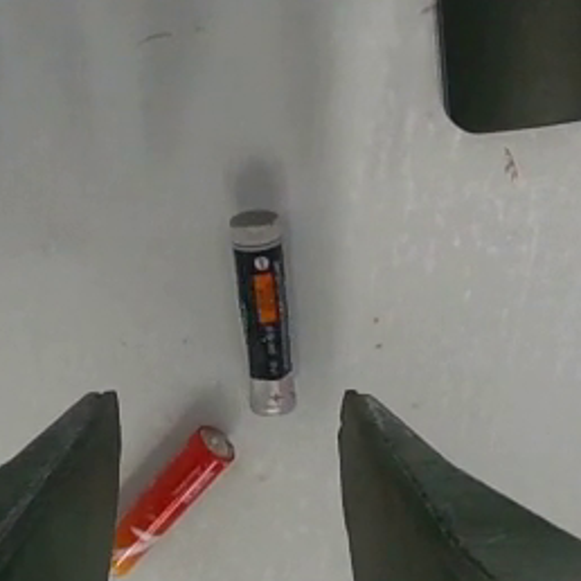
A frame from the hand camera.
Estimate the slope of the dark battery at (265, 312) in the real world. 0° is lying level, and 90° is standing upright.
5 degrees

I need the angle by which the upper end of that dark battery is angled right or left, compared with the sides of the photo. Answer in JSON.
{"direction": "left", "degrees": 6}

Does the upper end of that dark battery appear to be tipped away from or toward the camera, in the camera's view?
toward

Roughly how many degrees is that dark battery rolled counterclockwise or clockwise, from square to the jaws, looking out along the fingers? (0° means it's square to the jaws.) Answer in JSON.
{"direction": "counterclockwise", "degrees": 6}

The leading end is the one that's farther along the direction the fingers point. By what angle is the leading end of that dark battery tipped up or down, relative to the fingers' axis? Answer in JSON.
{"direction": "up", "degrees": 71}

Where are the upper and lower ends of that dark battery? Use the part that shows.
(254, 210) and (275, 415)

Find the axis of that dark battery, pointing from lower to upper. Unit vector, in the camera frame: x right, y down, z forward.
(-0.07, -0.86, -0.51)

